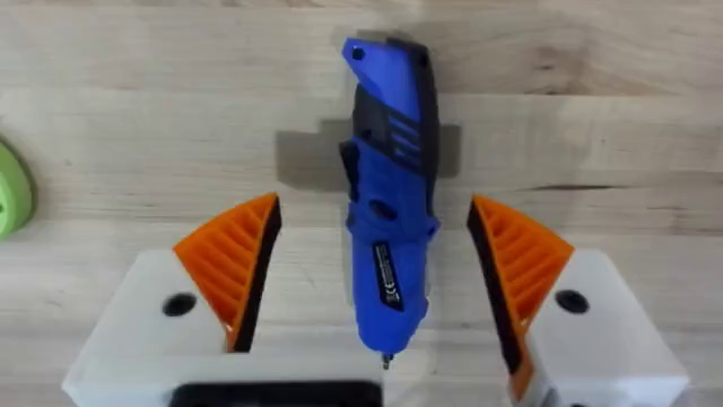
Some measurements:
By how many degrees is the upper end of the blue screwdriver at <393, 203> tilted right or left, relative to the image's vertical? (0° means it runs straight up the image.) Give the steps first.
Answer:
Ends: upper <400, 38>; lower <386, 369>
Result: Right by 2 deg.
